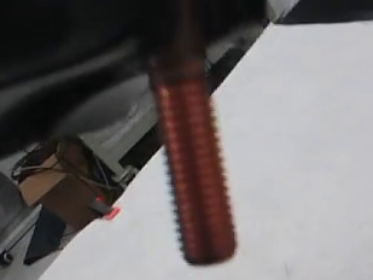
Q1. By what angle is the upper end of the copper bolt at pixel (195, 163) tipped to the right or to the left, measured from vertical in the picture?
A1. To the left by 12 degrees

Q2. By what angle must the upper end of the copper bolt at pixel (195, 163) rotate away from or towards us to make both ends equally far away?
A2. Turn it away from us by 4 degrees

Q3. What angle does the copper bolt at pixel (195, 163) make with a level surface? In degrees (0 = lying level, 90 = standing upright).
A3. 54 degrees

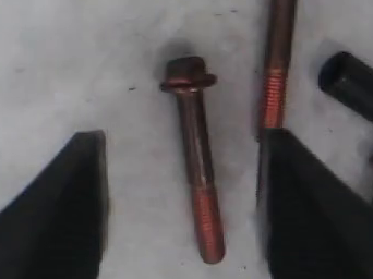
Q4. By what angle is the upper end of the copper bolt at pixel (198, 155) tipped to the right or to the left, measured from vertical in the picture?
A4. To the left by 8 degrees

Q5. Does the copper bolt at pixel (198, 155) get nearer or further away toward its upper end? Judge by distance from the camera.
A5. Nearer

